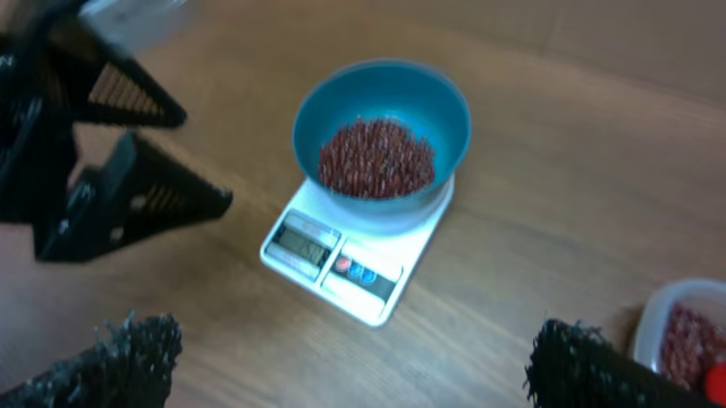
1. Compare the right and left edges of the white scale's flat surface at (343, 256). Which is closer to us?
The right edge.
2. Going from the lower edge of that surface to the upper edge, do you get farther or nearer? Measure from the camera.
Farther.
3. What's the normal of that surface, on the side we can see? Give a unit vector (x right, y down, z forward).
x=-0.16, y=-0.39, z=-0.91
